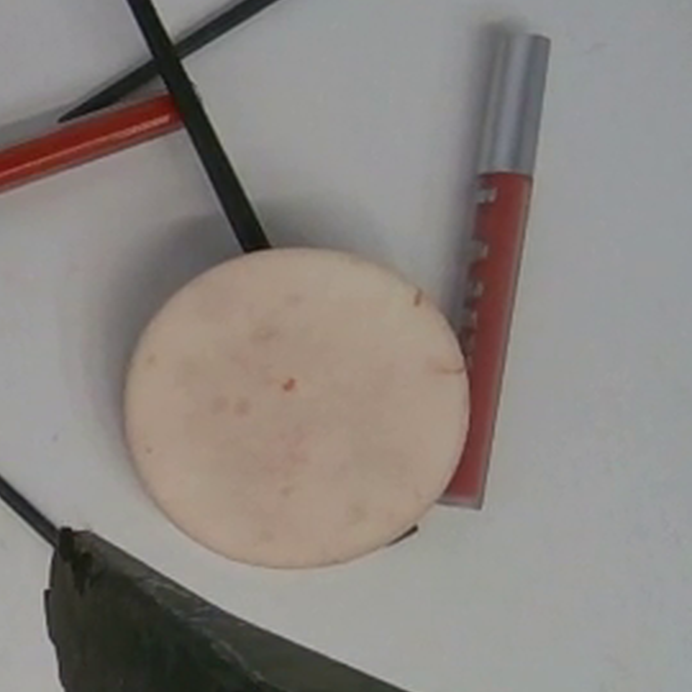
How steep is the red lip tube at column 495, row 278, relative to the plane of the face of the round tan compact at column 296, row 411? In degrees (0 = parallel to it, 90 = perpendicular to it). 10°
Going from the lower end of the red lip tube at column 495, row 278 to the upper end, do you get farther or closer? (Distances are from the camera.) farther
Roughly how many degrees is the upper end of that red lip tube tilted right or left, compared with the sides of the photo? right by 6°
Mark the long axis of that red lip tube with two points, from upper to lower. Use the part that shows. column 520, row 34 and column 470, row 508
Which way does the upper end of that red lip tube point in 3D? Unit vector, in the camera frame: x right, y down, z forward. x=0.08, y=-0.98, z=0.16
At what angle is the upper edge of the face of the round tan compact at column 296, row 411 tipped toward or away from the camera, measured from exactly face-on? toward by 6°
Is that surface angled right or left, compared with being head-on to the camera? right
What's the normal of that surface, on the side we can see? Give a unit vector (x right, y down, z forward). x=0.27, y=0.05, z=-0.96
